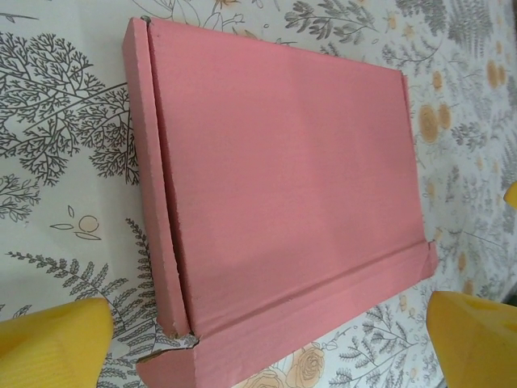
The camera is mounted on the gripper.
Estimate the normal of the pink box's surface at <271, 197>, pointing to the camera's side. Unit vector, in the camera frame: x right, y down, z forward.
[0.57, -0.10, -0.82]
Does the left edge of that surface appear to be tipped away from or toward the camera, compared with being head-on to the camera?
toward
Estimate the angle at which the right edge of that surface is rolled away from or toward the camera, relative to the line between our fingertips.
36 deg away
